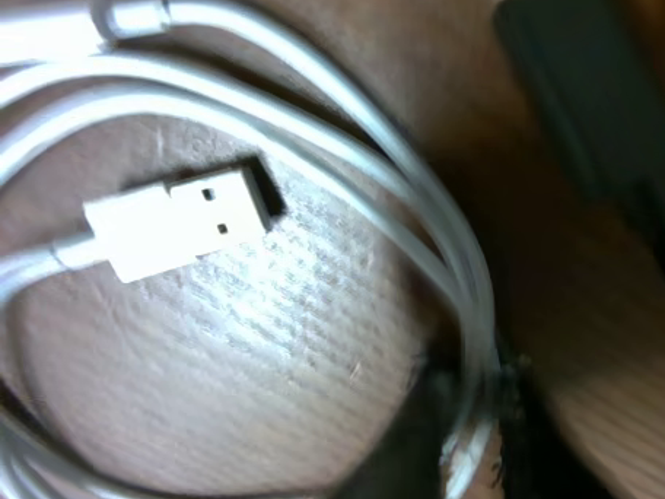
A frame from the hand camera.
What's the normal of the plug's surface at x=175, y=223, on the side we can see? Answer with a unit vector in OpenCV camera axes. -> (-0.22, 0.40, -0.89)
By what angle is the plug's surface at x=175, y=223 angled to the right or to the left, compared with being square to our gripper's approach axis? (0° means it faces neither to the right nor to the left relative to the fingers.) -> 2 degrees to the right.
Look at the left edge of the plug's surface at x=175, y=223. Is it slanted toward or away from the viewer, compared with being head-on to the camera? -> Away from the viewer.
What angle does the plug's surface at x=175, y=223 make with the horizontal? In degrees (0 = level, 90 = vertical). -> 2 degrees.
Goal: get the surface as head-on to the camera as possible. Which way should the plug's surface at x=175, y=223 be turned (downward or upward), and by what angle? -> Turn it 24 degrees upward.
